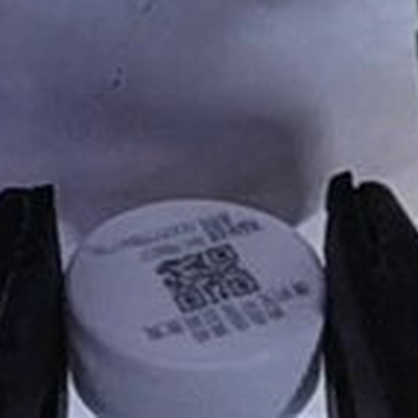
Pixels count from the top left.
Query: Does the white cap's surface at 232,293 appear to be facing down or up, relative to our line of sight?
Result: Up.
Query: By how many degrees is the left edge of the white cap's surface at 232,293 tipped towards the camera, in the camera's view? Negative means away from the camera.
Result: 2
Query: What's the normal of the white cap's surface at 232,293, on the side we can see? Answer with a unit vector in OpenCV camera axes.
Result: (0.01, -0.63, -0.77)
